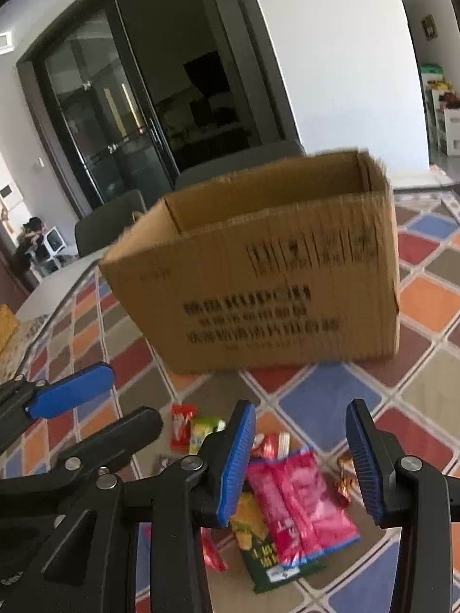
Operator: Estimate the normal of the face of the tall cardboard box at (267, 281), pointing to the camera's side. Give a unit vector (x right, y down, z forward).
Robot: (-0.24, 0.68, -0.69)
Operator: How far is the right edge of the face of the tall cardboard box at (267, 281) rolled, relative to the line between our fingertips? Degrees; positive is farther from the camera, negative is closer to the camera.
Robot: -4
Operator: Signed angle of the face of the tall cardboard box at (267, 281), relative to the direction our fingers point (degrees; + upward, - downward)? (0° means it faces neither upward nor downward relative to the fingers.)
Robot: -32
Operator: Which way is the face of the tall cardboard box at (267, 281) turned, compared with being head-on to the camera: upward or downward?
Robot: down
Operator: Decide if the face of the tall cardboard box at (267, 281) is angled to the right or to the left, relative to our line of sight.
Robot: left
